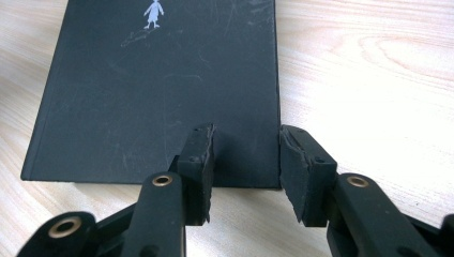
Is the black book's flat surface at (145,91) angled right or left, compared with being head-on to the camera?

Left

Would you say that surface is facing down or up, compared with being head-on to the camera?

Up

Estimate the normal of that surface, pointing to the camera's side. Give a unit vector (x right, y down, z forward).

x=-0.13, y=-0.29, z=-0.95

